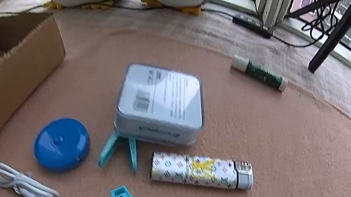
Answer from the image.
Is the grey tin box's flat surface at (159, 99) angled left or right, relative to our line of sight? right
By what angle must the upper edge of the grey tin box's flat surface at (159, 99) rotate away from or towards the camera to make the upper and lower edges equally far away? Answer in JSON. {"turn": "towards", "degrees": 45}
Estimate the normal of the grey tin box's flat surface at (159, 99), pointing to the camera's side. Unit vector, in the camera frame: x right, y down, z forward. [0.26, -0.70, -0.67]
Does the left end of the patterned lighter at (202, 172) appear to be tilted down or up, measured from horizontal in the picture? up
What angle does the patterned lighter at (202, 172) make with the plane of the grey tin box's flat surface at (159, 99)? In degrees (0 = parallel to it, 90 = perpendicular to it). 9°
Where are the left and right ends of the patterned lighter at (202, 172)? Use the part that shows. (150, 164) and (253, 180)
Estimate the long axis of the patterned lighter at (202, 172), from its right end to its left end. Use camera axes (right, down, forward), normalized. [-0.99, -0.13, 0.00]
